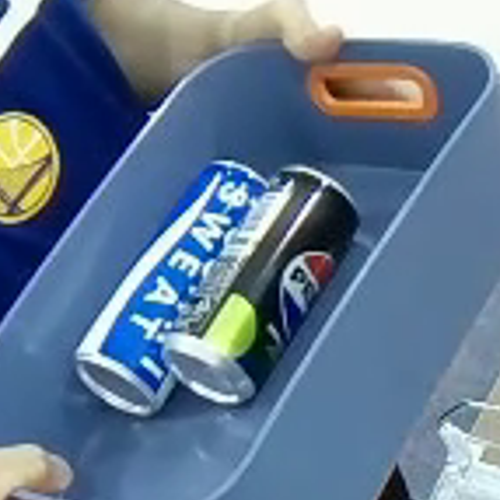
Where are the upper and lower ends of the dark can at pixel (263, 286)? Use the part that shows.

(335, 180) and (195, 393)

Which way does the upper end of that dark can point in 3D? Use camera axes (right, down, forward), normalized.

[0.51, -0.76, 0.41]

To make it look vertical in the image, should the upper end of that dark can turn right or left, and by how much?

Turn it 33 degrees left

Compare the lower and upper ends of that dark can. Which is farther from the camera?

Upper

